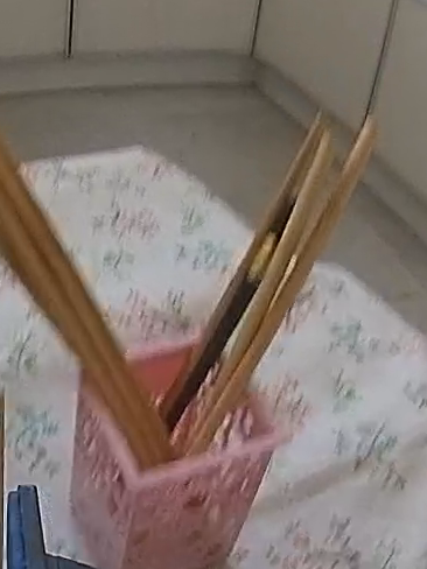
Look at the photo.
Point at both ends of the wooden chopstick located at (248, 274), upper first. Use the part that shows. (323, 117) and (165, 428)
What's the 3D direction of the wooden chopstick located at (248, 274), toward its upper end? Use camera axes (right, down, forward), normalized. x=0.46, y=-0.88, z=-0.09
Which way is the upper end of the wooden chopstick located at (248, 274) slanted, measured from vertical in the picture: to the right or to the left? To the right.
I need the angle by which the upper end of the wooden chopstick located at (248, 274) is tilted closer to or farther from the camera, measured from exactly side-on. 3 degrees closer to the camera.
